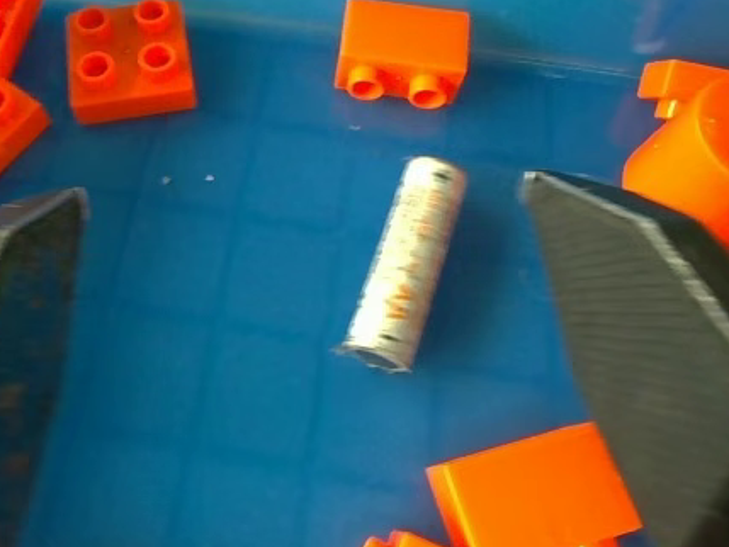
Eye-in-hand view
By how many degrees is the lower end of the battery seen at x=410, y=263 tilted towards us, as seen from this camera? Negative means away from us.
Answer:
25
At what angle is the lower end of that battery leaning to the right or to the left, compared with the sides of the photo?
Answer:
To the left by 18 degrees.
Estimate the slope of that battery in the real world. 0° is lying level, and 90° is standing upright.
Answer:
1 degree.
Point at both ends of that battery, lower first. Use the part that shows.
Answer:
x=376, y=367 and x=443, y=161
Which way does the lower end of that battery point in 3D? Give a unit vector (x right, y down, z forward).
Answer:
x=-0.32, y=0.87, z=-0.38
